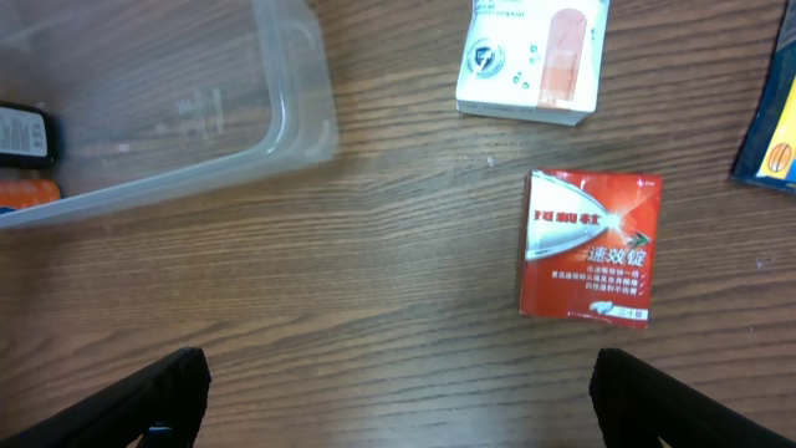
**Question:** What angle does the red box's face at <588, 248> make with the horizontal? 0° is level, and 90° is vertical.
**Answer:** 1 degree

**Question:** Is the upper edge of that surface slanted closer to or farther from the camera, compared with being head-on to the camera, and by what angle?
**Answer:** Closer to the camera by 7 degrees

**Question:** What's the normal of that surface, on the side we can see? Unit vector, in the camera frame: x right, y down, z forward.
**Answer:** x=-0.22, y=0.07, z=-0.97

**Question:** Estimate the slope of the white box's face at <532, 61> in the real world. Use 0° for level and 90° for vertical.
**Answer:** 5 degrees

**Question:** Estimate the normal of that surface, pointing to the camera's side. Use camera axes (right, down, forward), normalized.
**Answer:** x=-0.22, y=0.13, z=-0.97

